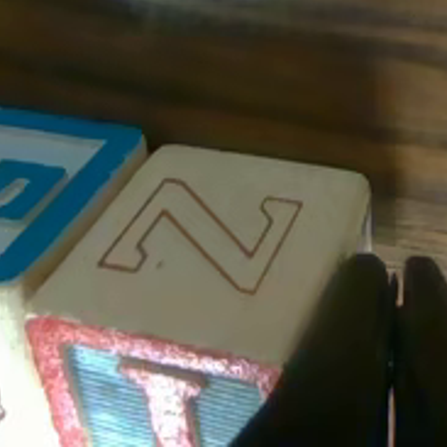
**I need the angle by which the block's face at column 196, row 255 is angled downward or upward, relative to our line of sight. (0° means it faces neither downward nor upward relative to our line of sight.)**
up by 44°

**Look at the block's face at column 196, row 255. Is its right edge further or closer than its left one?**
closer

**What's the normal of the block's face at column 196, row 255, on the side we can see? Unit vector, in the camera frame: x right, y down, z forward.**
(-0.12, -0.71, -0.69)

